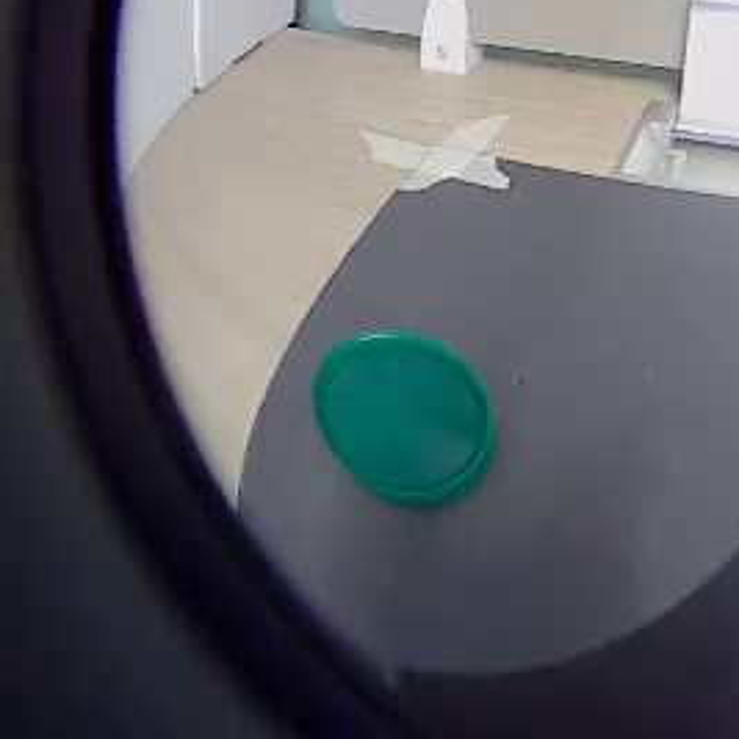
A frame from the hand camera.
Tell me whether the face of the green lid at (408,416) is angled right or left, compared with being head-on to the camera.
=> left
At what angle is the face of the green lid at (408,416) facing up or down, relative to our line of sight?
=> up by 42 degrees
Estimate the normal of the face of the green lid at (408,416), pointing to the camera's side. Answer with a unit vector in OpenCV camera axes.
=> [-0.24, -0.70, -0.67]
